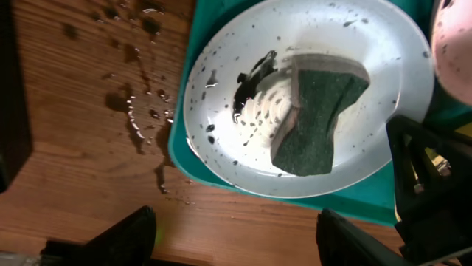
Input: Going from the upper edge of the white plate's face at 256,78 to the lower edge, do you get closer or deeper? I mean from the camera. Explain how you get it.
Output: Normal (right, down, forward): [-0.03, 0.60, -0.80]
Result: Deeper.
